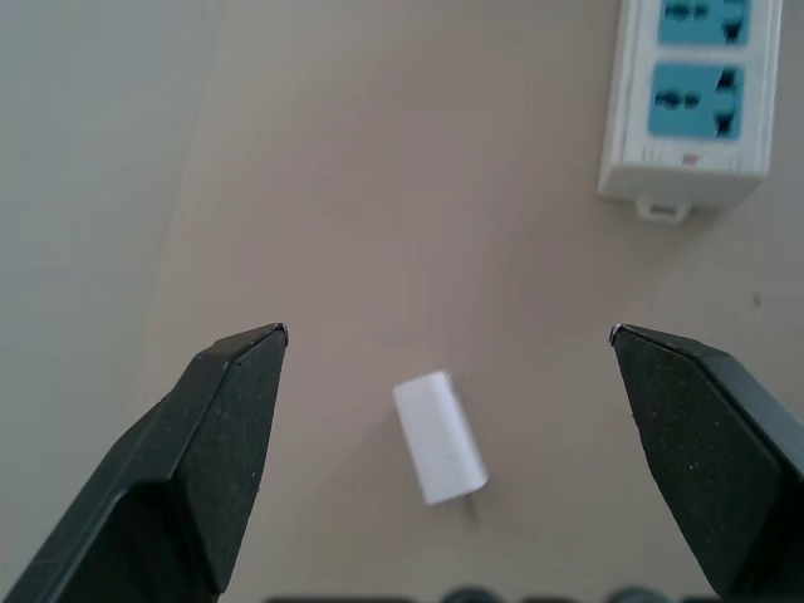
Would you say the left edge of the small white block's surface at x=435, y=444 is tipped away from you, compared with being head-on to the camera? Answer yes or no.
Yes
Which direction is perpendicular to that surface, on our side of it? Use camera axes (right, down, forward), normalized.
[-0.34, -0.25, -0.91]
